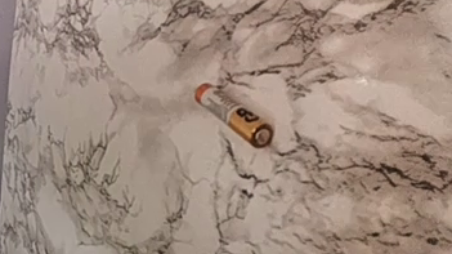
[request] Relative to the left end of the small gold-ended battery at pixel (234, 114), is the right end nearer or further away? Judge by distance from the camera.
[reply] Nearer
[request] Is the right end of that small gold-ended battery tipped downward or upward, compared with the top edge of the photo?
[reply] Down
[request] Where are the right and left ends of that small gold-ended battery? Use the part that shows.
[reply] (270, 142) and (197, 88)
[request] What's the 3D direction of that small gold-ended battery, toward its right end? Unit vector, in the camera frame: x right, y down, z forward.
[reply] (0.55, 0.43, -0.71)
